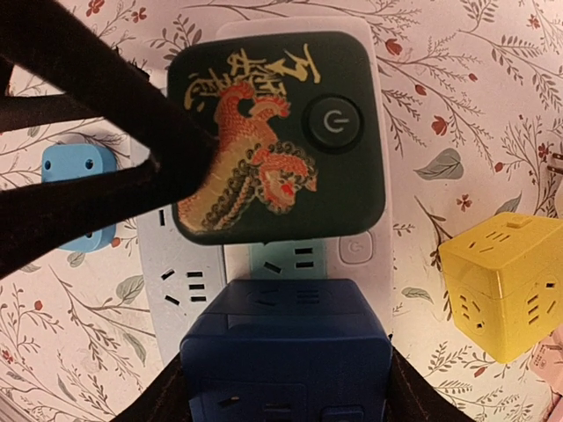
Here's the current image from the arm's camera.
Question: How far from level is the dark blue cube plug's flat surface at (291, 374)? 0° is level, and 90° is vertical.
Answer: 4°

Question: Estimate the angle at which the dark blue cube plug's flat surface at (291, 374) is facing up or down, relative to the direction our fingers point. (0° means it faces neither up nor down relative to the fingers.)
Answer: up by 24°

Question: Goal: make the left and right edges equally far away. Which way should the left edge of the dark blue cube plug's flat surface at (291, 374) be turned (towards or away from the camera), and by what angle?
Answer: turn it towards the camera by 1°

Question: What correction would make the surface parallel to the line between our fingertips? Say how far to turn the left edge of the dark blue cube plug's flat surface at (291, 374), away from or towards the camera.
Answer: turn it towards the camera by 2°

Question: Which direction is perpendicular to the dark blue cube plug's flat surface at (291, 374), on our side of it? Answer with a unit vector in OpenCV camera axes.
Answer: [-0.05, 0.02, -1.00]

